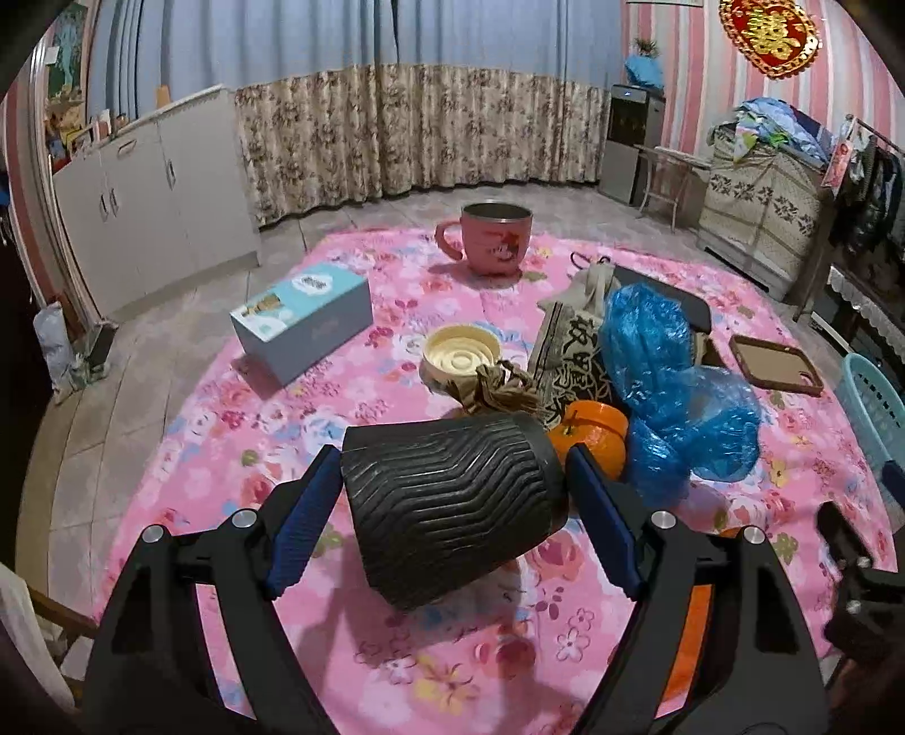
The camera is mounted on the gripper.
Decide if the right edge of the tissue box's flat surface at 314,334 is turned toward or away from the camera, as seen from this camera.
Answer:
away from the camera
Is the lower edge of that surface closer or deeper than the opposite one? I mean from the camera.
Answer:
deeper
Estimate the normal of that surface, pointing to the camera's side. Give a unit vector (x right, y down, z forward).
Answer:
x=0.81, y=0.37, z=-0.46
